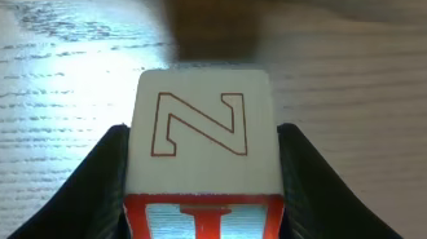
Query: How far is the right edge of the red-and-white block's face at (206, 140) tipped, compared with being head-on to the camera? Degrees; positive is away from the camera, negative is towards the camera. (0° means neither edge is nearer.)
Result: 0
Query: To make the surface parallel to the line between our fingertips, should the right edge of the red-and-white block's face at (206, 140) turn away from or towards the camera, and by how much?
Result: turn it 1 deg away from the camera
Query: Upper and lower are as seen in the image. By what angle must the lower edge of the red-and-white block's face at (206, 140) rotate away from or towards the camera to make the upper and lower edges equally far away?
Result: turn it 29 deg away from the camera
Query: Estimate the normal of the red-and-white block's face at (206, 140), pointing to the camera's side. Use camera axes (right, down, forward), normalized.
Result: (0.02, -0.52, -0.85)
